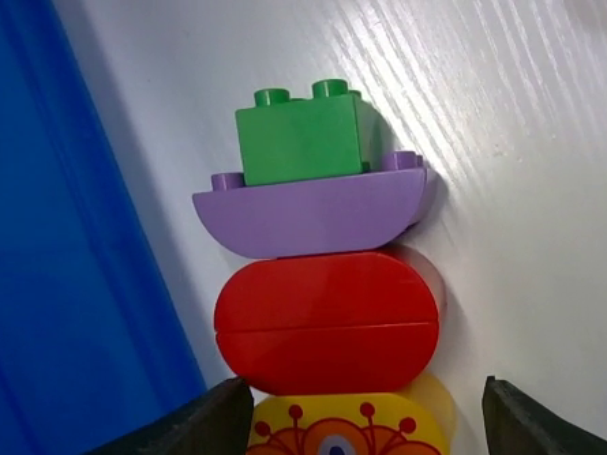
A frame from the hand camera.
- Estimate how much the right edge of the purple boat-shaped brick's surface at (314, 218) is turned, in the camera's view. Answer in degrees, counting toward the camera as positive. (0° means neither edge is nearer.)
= 18
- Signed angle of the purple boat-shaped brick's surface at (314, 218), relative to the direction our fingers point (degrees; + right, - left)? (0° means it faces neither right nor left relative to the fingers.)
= -12
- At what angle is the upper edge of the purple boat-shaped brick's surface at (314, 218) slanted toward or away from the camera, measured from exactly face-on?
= 3 degrees toward the camera.
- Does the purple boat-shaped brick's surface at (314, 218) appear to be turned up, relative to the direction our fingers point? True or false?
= True.
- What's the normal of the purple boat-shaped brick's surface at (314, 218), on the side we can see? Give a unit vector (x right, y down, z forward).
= x=-0.32, y=0.06, z=-0.94
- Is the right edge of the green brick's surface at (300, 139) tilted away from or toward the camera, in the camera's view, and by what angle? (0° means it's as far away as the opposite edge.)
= 18 degrees toward the camera.
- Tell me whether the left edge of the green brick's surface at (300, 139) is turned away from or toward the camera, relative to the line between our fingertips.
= Away from the camera.
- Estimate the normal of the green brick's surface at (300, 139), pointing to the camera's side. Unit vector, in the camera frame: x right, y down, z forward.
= x=-0.31, y=0.05, z=-0.95
